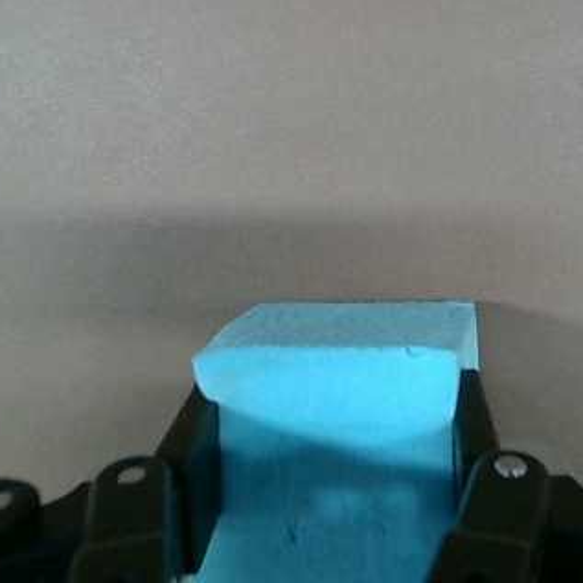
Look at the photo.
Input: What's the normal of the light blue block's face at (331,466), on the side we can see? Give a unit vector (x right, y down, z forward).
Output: [-0.27, 0.18, -0.95]
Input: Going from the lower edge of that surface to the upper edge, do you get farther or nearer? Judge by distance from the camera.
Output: Nearer.
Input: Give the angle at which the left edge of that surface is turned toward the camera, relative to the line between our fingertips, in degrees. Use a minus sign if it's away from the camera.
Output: -8
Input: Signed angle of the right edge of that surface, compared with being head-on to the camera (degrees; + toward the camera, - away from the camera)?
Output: 13
